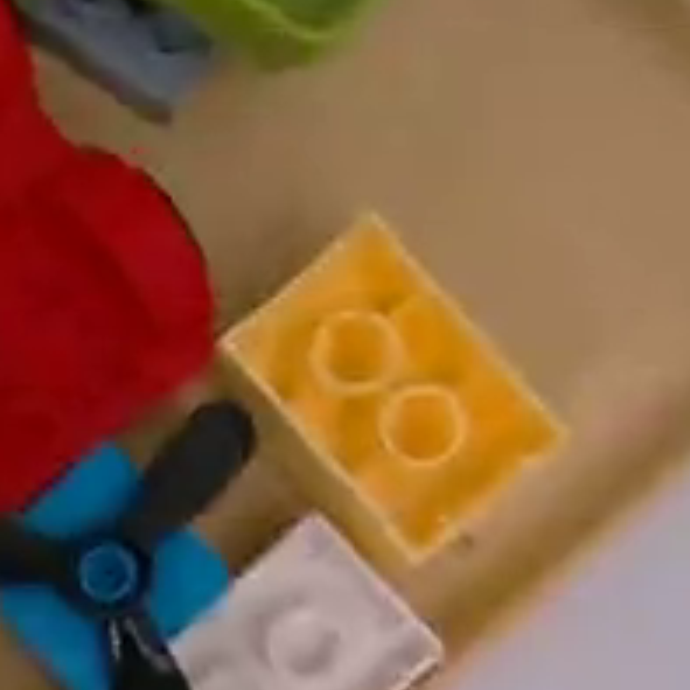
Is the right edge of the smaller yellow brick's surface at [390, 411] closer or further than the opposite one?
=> Further
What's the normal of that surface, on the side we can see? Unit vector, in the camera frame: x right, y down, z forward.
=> x=0.26, y=-0.21, z=-0.94
